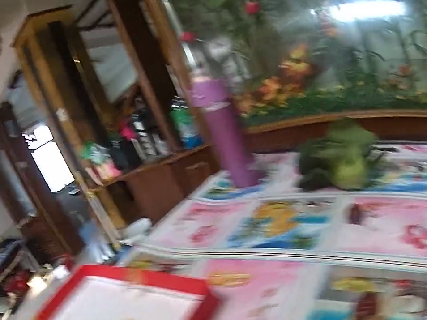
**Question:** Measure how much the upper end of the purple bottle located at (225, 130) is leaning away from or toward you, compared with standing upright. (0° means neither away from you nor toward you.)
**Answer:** 0°

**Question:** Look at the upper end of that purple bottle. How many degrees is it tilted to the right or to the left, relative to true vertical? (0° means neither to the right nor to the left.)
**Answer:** Left by 1°

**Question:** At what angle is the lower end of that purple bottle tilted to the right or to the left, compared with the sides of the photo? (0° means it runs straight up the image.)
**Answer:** Right by 22°

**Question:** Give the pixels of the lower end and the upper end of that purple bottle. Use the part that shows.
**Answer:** (248, 187) and (202, 74)

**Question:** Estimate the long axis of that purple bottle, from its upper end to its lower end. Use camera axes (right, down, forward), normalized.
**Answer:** [0.38, 0.91, 0.19]

